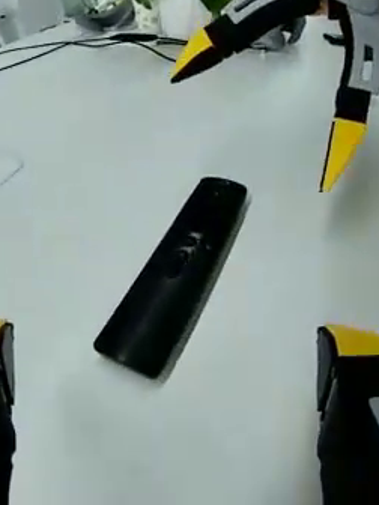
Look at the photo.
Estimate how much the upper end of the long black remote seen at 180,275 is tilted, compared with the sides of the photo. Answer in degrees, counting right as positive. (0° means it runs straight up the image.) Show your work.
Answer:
Ends: upper 232,179; lower 124,367
Result: 30
